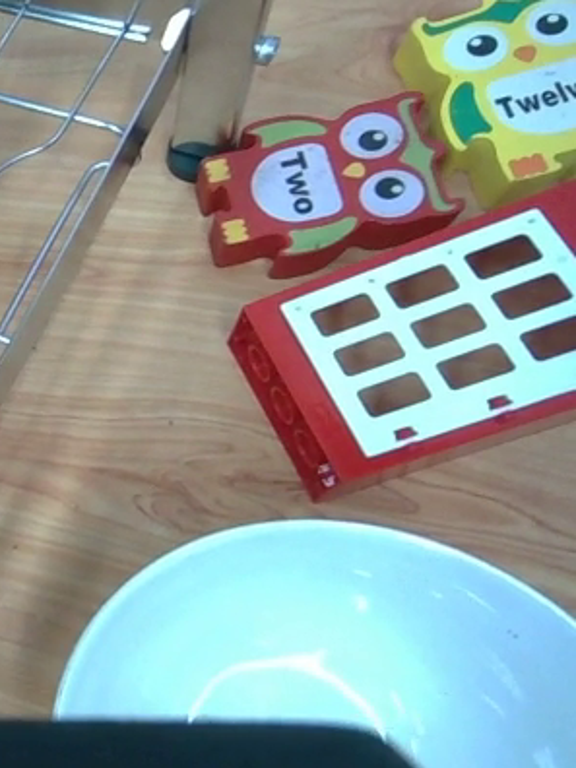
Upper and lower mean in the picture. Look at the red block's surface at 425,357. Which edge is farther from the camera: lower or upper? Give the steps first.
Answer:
Normal (right, down, forward): (0.20, -0.32, -0.92)
Result: the upper edge
